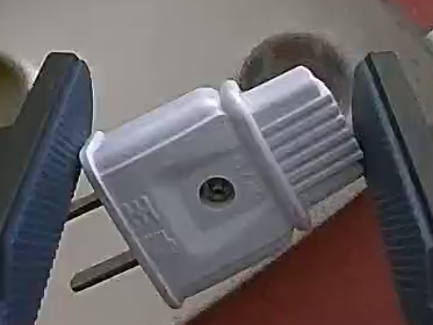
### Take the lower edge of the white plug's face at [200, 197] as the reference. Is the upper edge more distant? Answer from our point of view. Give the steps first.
Normal (right, down, forward): (0.19, 0.11, -0.97)
Result: no

